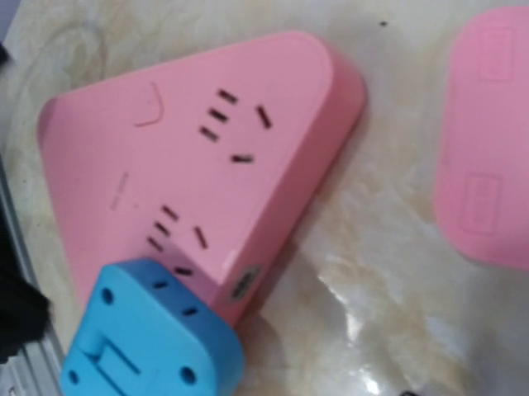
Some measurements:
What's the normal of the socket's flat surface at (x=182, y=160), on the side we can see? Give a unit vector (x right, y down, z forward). (-0.48, 0.00, -0.88)
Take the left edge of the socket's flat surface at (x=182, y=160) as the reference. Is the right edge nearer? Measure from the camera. Yep
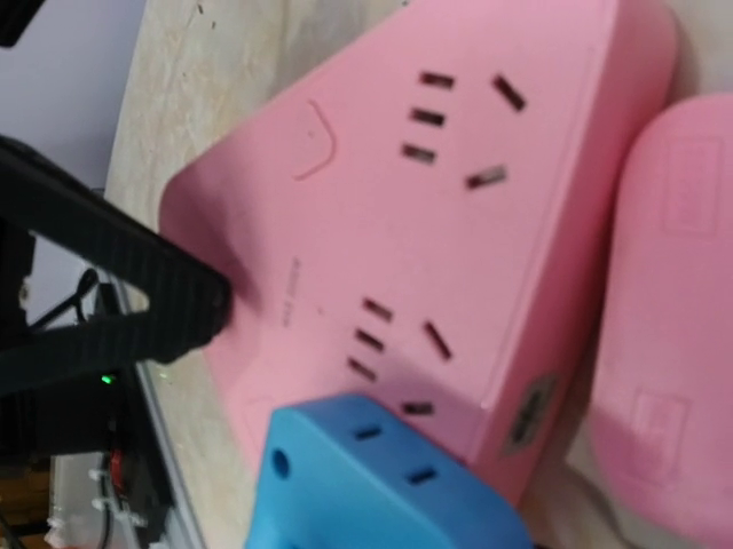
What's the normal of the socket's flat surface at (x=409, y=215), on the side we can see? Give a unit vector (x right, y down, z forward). (-0.68, 0.04, -0.73)
